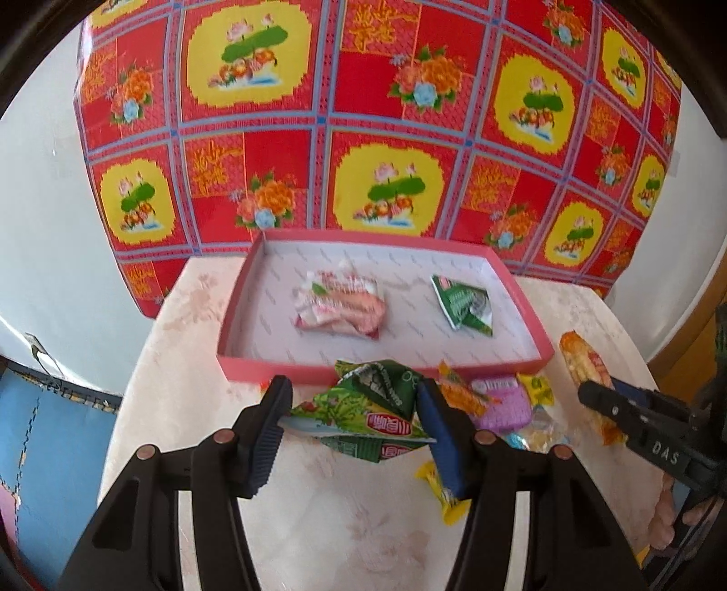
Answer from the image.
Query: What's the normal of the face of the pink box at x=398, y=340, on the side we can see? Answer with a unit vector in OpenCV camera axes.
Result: x=0.13, y=-0.73, z=-0.67
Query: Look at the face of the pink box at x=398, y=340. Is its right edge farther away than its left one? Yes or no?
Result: Yes.
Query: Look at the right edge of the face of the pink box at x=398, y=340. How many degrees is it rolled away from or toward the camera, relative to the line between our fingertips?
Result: Away from the camera by 5 degrees.
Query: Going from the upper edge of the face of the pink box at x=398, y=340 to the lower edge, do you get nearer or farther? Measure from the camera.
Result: Nearer.
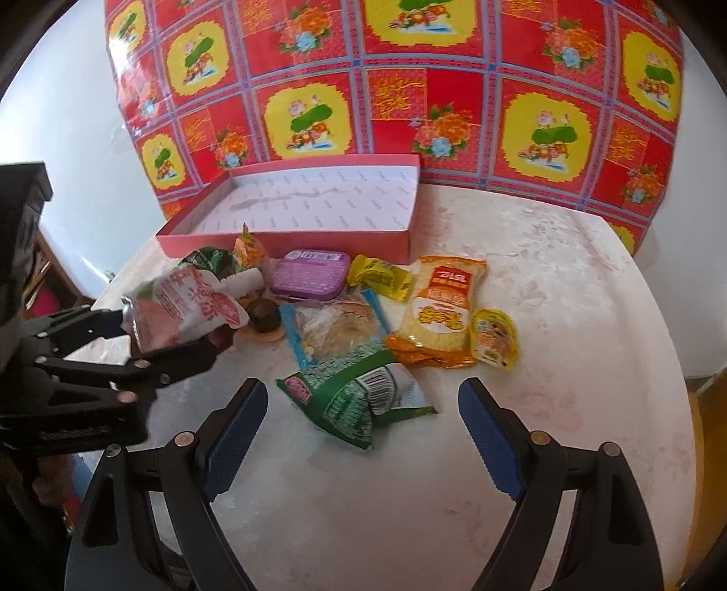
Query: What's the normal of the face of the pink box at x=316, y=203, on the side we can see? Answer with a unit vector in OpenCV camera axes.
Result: x=-0.09, y=-0.66, z=-0.74
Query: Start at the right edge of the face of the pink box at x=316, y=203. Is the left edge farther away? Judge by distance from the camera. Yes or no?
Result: Yes.
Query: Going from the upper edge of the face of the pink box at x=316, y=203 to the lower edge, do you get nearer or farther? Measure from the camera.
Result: Nearer.
